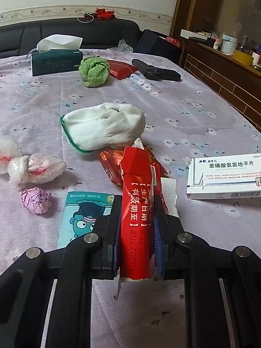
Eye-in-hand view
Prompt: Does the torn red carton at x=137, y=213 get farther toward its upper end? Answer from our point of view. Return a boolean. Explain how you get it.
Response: Ends: upper x=138, y=146; lower x=136, y=279
Axis, lower to upper (right, down, forward): [0.03, -0.93, 0.37]
Result: true

